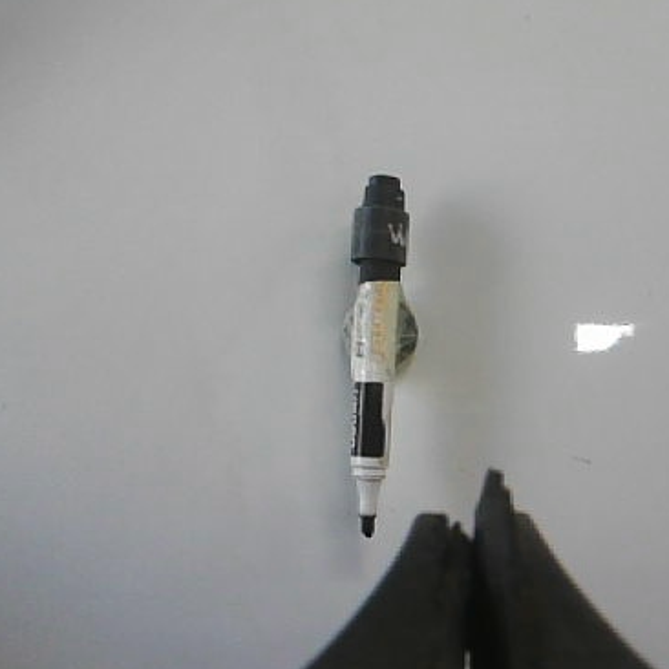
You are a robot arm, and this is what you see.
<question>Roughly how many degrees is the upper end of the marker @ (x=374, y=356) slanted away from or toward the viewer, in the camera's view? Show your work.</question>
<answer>Ends: upper (x=382, y=175); lower (x=366, y=536)
Axis, lower to upper (right, down, forward): x=0.05, y=-0.99, z=0.09
Result: 4° away.</answer>
